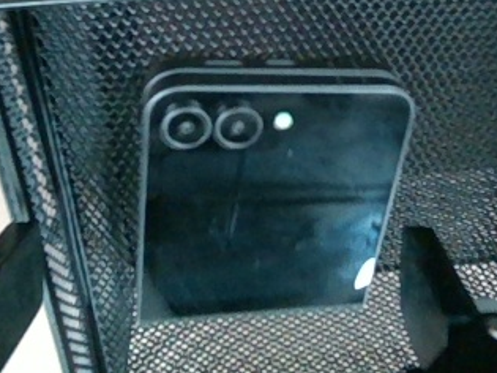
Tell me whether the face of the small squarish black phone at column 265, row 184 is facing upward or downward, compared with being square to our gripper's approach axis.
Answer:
Down.
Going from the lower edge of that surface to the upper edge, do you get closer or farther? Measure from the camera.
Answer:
Closer.
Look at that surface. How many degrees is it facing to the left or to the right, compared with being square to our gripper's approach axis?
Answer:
6 degrees right.
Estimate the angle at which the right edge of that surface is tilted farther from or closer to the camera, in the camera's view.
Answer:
8 degrees farther.
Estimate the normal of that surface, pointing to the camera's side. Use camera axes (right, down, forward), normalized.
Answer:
(0.08, 0.68, -0.73)
